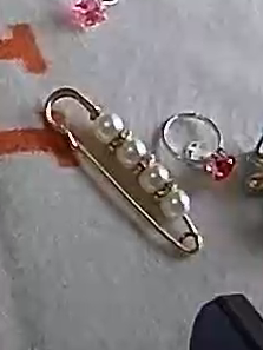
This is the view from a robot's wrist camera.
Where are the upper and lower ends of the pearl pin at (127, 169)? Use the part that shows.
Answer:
(51, 92) and (201, 247)
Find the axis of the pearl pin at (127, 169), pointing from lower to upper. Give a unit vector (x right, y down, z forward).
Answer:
[-0.70, -0.71, 0.09]
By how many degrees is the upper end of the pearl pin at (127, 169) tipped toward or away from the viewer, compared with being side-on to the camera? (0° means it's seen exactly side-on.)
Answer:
Away from the viewer by 6 deg
